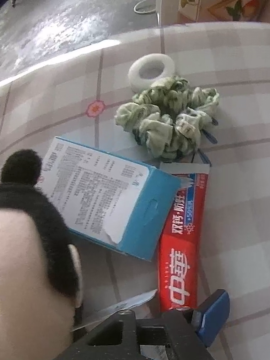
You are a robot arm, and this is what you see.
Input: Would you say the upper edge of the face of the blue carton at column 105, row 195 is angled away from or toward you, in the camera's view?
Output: Away
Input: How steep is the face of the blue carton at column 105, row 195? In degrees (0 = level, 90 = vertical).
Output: 3 degrees
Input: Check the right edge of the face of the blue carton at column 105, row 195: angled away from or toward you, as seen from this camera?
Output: Toward
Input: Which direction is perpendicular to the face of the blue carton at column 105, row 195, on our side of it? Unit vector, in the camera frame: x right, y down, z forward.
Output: (-0.22, -0.40, -0.89)
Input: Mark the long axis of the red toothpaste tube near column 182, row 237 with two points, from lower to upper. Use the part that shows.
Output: column 172, row 312 and column 197, row 163
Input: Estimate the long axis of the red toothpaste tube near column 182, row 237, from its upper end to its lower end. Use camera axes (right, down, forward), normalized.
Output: (-0.27, 0.85, -0.46)
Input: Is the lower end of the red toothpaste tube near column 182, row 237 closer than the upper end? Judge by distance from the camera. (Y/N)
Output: Y
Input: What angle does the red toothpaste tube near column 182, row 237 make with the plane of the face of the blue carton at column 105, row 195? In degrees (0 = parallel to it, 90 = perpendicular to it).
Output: 7 degrees
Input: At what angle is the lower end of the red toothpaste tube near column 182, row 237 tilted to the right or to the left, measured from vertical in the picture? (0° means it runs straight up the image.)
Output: Left by 9 degrees
